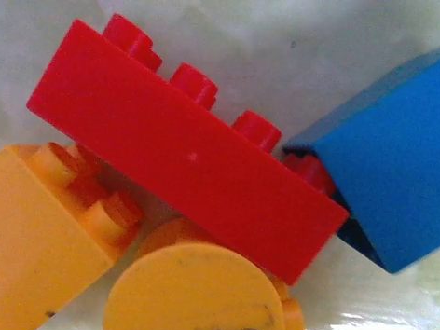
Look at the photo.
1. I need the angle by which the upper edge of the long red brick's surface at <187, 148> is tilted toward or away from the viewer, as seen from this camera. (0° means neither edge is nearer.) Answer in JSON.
{"direction": "toward", "degrees": 2}
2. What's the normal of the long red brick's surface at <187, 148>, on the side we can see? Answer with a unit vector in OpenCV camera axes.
[0.01, 0.07, -1.00]
